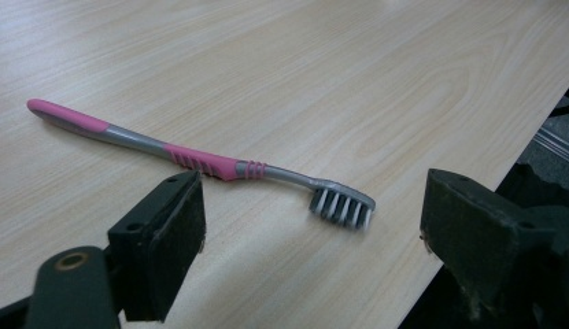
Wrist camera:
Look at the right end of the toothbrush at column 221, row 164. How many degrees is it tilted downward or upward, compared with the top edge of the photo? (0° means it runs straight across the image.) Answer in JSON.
{"direction": "down", "degrees": 15}
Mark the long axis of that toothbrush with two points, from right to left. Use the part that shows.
column 375, row 205 and column 24, row 111
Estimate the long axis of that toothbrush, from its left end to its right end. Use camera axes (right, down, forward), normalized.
[0.97, 0.26, -0.03]
